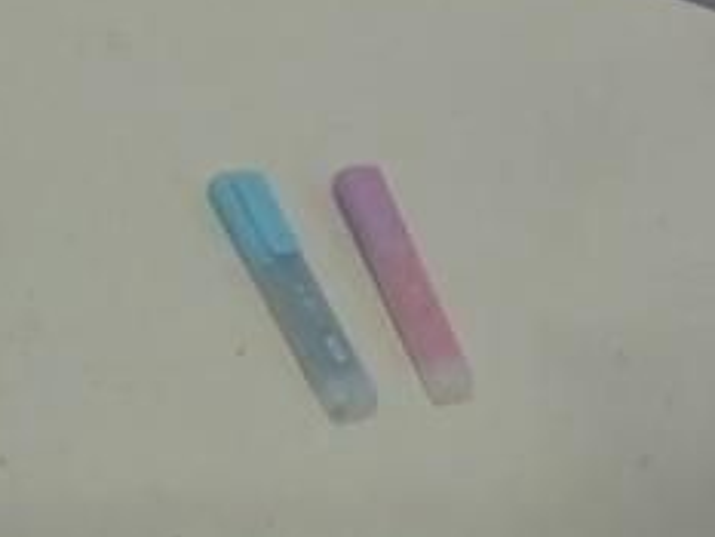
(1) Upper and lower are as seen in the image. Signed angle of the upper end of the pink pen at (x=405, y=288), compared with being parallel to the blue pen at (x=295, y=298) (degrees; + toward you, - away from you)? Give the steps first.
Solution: Ends: upper (x=350, y=166); lower (x=458, y=404)
Axis, lower to upper (right, down, forward): [-0.37, -0.88, 0.29]
Other ends: upper (x=226, y=170); lower (x=361, y=420)
Other axis, lower to upper: [-0.44, -0.85, 0.30]
Result: 1
